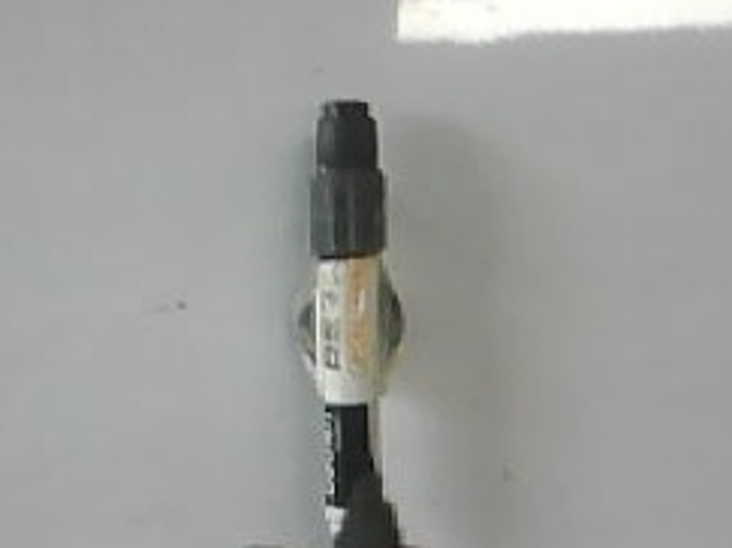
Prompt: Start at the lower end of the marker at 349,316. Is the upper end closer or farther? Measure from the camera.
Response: Closer

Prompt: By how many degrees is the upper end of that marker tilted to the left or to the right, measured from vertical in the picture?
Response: To the left by 1 deg

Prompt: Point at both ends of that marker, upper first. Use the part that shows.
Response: 345,101 and 353,531

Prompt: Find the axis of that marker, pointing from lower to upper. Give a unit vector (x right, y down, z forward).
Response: x=-0.01, y=-0.98, z=-0.22

